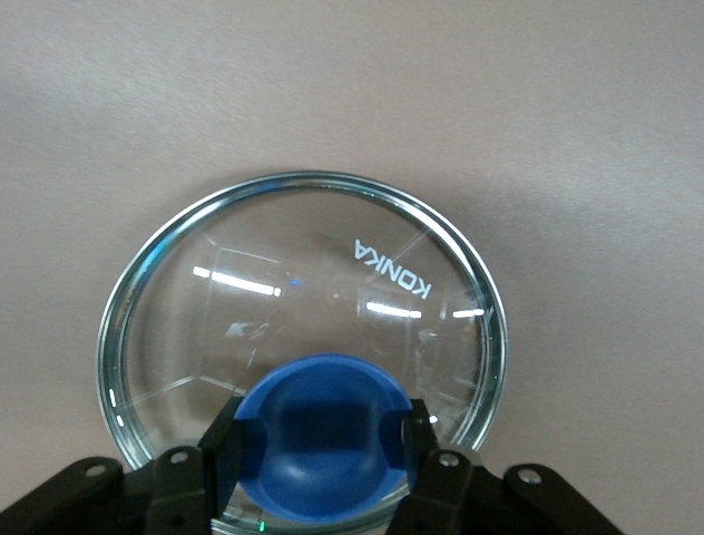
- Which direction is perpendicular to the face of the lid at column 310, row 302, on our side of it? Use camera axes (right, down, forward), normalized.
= [0.04, 0.20, -0.98]
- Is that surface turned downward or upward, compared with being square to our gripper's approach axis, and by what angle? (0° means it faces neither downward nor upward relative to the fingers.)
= Downward by 8°.
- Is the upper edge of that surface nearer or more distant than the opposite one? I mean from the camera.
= Nearer.
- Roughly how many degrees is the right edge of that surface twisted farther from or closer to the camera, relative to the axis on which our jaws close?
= Farther from the camera by 3°.
